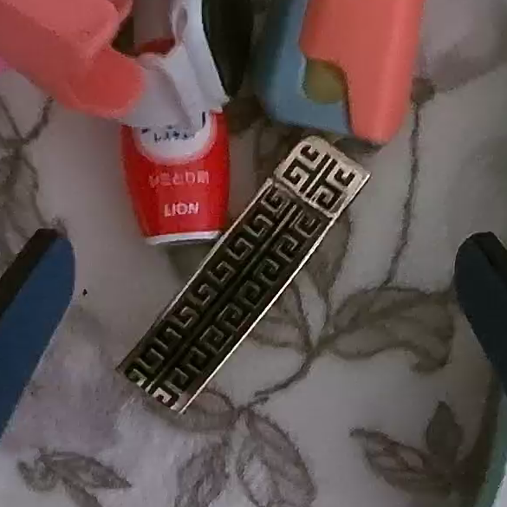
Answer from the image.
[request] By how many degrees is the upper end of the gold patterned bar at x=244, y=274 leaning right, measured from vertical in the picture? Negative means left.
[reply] 37
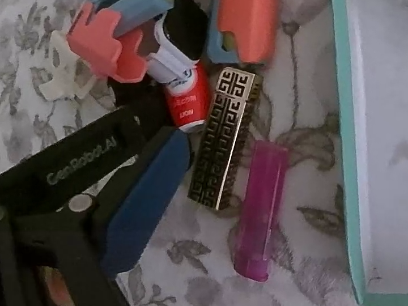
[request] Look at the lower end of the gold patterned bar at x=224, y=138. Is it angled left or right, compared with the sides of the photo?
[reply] Left.
